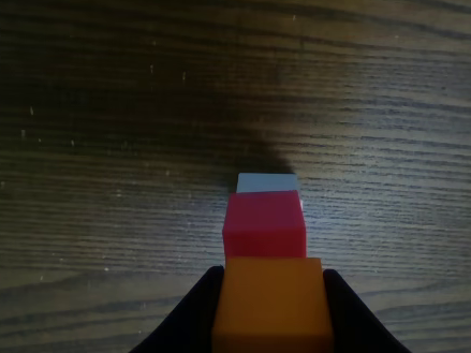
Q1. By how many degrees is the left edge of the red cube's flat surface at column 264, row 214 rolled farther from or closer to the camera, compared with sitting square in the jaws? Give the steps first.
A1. Normal (right, down, forward): [-0.07, -0.91, -0.42]
Line between the fingertips: [0.99, 0.02, -0.16]
Result: farther from the camera by 1 degree

